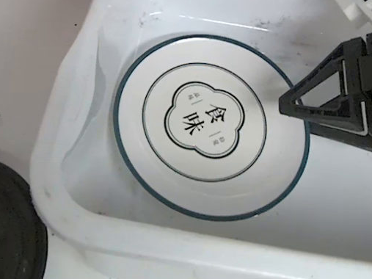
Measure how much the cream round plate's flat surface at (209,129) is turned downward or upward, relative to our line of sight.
upward by 29 degrees
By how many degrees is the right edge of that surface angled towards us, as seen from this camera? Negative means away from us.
-12
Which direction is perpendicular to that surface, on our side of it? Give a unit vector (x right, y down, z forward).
(0.14, -0.47, -0.87)
